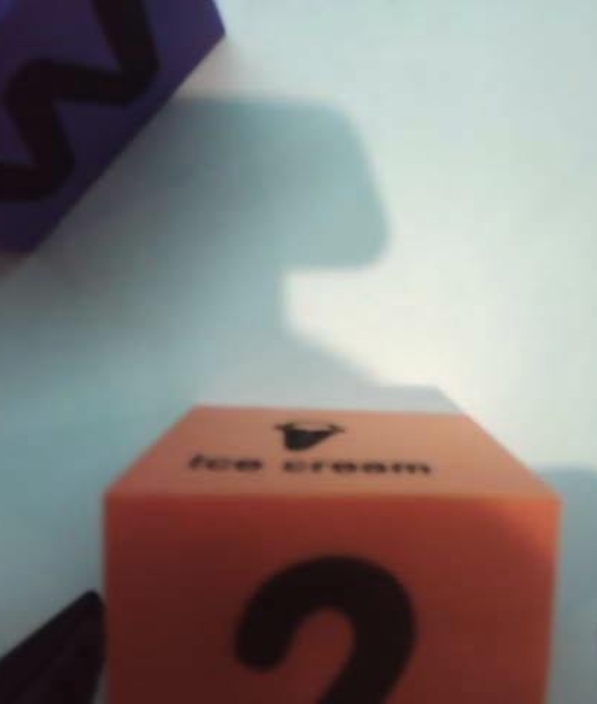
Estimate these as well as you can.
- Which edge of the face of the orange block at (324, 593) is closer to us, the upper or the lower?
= upper
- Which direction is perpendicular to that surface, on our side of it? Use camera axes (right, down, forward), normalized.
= [-0.03, 0.07, -1.00]
